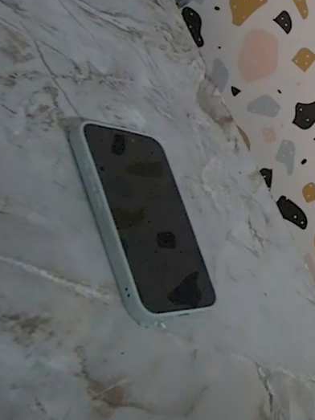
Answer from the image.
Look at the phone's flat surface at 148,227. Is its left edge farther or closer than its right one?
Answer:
Closer.
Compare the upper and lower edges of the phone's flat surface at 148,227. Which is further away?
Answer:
The upper edge.
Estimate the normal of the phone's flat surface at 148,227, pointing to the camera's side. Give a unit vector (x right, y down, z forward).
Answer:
x=0.67, y=-0.46, z=-0.59
